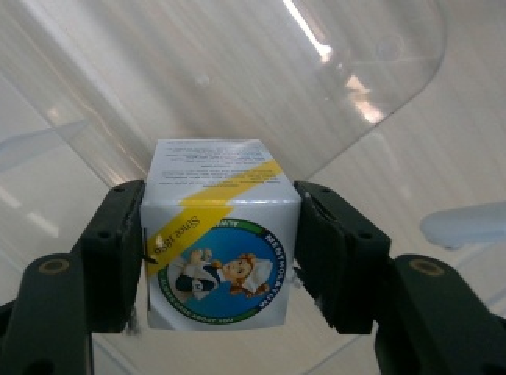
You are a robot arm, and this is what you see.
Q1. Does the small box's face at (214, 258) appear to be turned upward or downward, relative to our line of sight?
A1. Down.

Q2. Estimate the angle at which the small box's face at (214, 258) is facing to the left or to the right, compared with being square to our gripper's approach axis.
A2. 2 deg right.

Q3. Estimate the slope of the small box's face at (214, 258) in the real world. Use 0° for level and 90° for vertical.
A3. 0 deg.

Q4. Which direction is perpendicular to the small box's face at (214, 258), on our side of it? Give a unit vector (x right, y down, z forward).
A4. (0.22, 0.28, -0.94)

